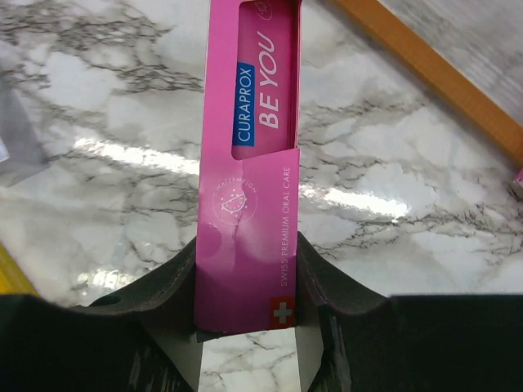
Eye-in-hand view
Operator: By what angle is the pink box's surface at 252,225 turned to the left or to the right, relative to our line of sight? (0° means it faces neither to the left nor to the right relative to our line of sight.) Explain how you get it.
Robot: Normal (right, down, forward): [0.16, -0.06, -0.99]
Result: 7° to the right.
